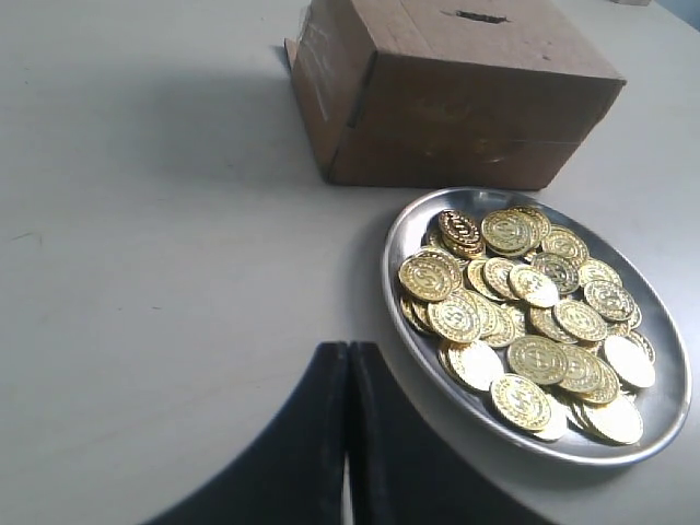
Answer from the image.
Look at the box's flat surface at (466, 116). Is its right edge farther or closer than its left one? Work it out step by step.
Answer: Normal (right, down, forward): [0.25, 0.77, -0.58]
Result: farther
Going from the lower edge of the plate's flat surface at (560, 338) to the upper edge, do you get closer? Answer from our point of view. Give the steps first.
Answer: Normal (right, down, forward): [0.26, -0.64, -0.73]
Result: no
